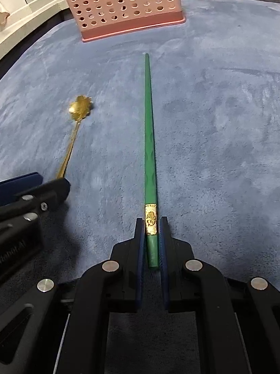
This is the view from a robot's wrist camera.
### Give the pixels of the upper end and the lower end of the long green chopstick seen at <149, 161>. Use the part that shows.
<147, 53> and <152, 269>

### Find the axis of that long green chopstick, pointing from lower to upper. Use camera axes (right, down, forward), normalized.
x=0.00, y=-0.88, z=0.47

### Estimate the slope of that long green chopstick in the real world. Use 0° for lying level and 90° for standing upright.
2 degrees

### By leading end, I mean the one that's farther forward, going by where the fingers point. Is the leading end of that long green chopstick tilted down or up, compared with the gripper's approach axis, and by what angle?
up by 43 degrees

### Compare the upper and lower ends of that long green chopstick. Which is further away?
upper

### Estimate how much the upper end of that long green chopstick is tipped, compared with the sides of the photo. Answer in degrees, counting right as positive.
-1

